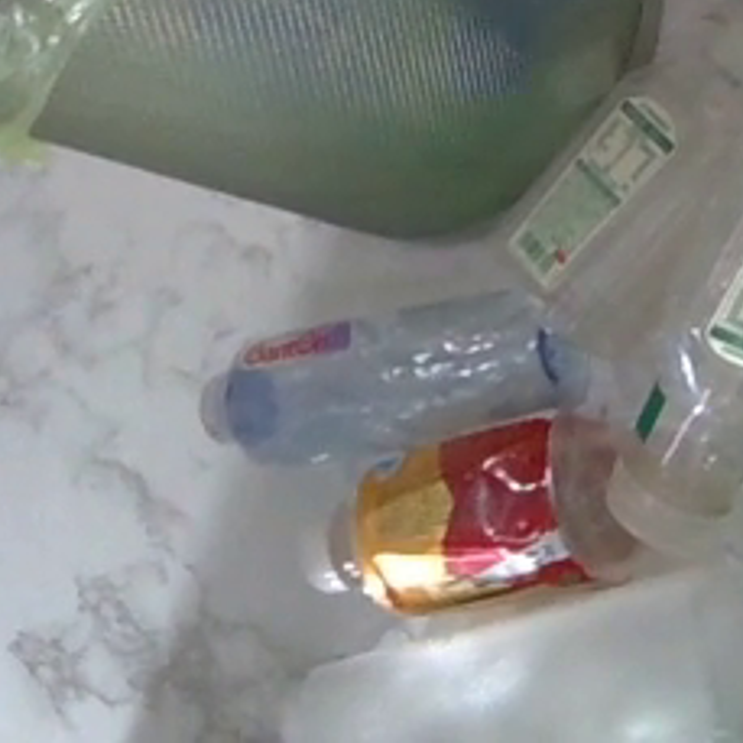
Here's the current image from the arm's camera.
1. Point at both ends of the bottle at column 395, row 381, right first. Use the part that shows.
column 584, row 343 and column 202, row 419
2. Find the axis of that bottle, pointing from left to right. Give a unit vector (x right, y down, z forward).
[0.80, -0.15, -0.58]
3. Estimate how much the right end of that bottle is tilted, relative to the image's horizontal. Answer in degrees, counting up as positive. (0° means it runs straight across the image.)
11
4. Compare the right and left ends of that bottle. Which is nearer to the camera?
right
